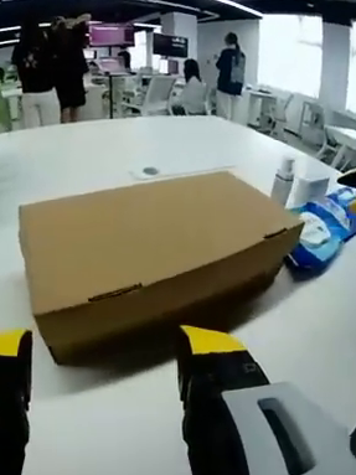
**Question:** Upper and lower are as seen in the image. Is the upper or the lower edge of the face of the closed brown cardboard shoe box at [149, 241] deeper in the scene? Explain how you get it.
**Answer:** Normal (right, down, forward): x=0.14, y=-0.78, z=-0.61
Result: Upper

